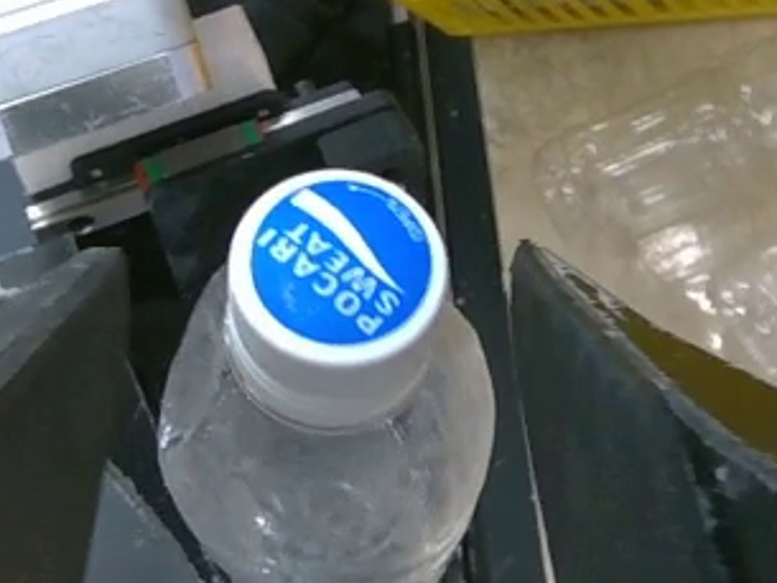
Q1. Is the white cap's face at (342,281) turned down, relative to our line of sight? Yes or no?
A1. No.

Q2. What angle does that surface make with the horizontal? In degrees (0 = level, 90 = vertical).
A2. 37 deg.

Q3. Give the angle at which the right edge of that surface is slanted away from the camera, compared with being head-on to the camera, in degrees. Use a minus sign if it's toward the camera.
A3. 3

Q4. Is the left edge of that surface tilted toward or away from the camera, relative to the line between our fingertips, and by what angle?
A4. Toward the camera by 2 deg.

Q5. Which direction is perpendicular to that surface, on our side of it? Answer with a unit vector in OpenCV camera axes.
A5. [0.09, -0.35, -0.93]

